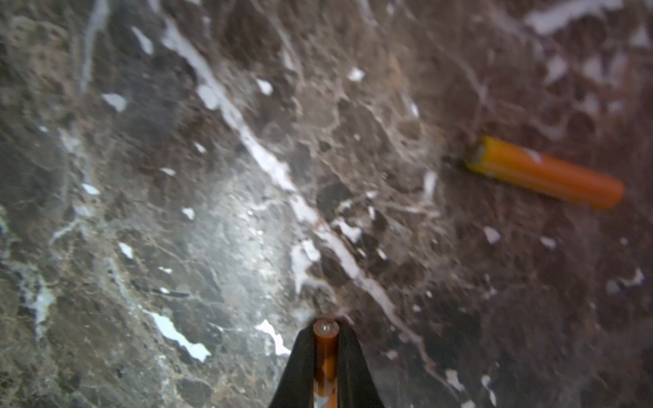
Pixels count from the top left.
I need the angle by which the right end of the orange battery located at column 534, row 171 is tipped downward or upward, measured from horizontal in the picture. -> 20 deg down.
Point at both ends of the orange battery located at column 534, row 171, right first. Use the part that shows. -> column 619, row 202 and column 470, row 148
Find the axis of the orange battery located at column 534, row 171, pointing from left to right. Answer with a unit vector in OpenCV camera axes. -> [0.95, 0.32, 0.00]
